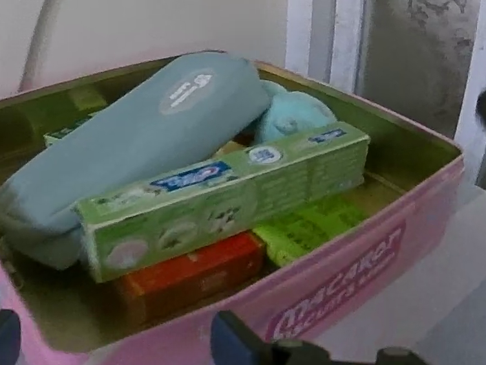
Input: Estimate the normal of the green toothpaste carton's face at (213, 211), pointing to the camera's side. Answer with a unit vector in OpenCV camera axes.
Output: (0.57, 0.41, -0.71)
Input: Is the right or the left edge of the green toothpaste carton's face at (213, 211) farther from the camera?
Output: The right edge
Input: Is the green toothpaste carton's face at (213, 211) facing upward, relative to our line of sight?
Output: No
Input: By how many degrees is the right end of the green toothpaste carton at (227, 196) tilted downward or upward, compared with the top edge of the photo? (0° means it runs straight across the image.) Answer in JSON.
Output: {"direction": "up", "degrees": 21}
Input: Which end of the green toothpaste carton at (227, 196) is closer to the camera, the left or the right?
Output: The left end
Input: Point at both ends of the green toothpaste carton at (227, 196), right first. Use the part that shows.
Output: (370, 140) and (82, 250)
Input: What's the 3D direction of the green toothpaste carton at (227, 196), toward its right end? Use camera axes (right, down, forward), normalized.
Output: (0.82, -0.30, 0.49)
